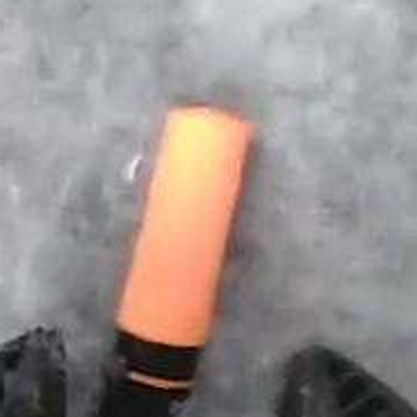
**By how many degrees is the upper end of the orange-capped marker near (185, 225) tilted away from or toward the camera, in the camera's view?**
toward the camera by 8 degrees

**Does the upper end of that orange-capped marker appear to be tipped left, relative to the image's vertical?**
no

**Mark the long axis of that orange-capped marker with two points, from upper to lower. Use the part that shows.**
(213, 106) and (157, 344)

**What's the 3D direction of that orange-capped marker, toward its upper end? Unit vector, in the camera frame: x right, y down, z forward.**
[0.23, -0.97, -0.11]

